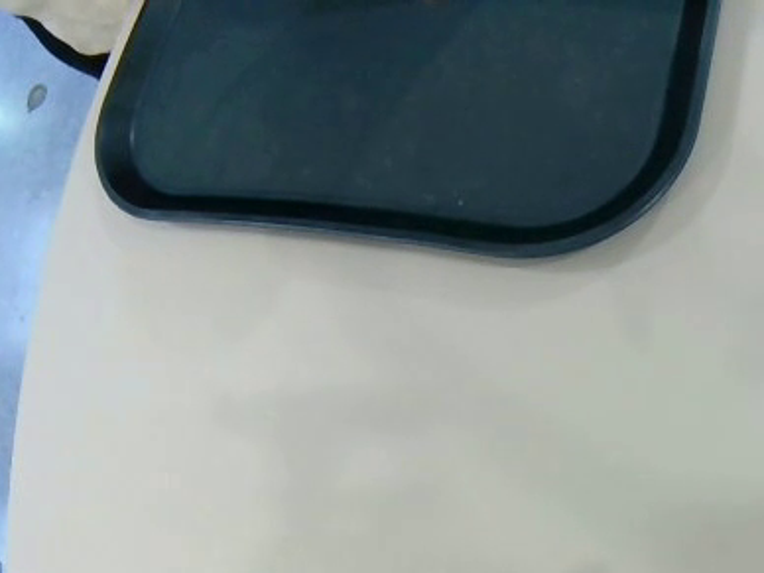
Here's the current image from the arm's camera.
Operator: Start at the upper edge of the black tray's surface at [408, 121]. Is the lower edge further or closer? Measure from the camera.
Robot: closer
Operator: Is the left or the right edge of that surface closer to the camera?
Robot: right
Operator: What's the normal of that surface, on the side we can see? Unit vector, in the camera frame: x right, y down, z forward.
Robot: x=-0.37, y=-0.22, z=-0.90
